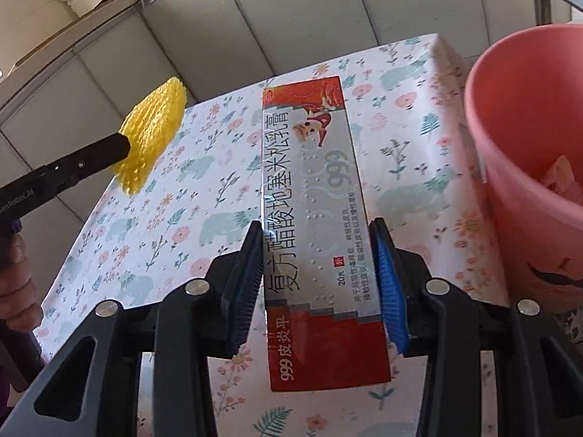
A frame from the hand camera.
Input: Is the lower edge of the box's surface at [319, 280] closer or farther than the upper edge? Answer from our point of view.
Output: Closer
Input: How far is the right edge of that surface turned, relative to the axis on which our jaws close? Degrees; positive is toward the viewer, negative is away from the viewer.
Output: 7
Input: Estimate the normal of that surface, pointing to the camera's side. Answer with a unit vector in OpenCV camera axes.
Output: x=-0.18, y=-0.39, z=-0.90
